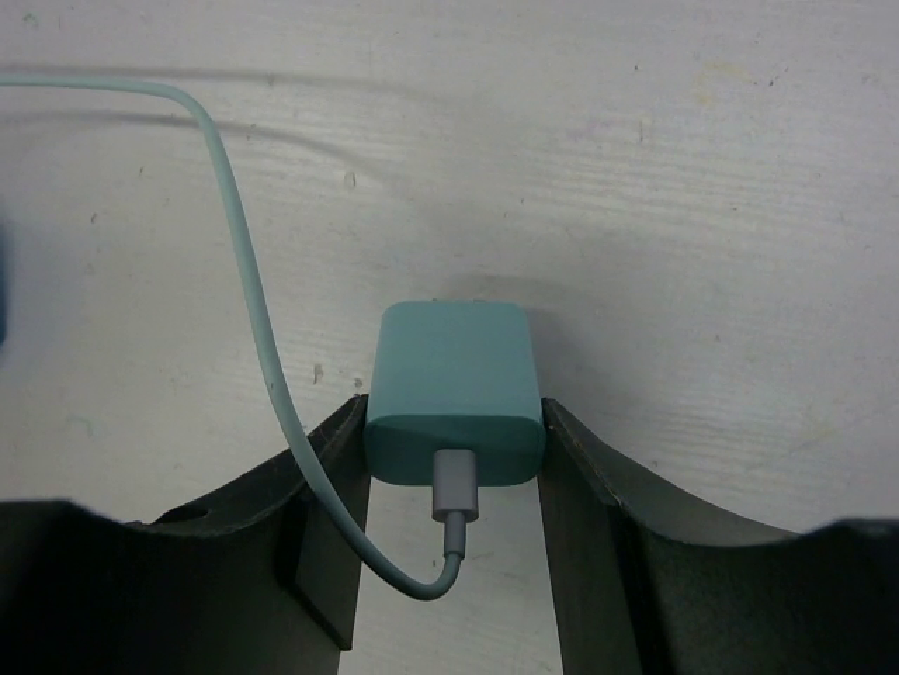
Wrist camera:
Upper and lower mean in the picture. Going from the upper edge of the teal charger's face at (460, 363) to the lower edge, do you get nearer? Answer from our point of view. yes
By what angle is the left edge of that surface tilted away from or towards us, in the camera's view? 0°
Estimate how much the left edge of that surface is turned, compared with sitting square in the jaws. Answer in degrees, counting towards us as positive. 0
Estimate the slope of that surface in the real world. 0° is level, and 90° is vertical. 54°
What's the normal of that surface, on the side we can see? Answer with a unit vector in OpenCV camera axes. (-0.01, -0.70, -0.71)
